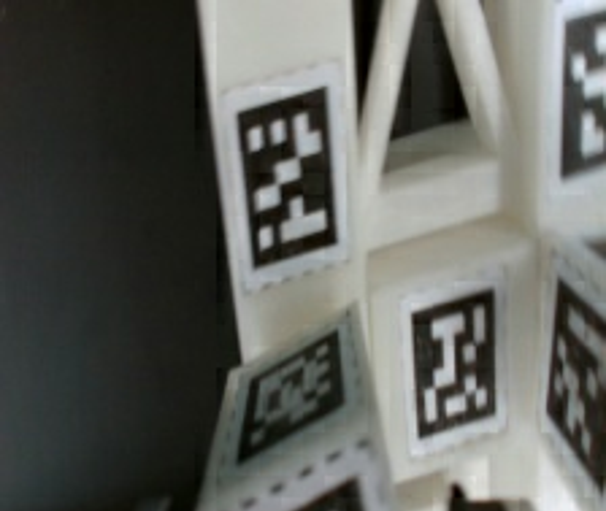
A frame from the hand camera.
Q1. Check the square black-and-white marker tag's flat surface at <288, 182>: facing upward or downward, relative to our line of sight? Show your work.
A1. Normal (right, down, forward): x=0.04, y=0.29, z=-0.96
Result: down

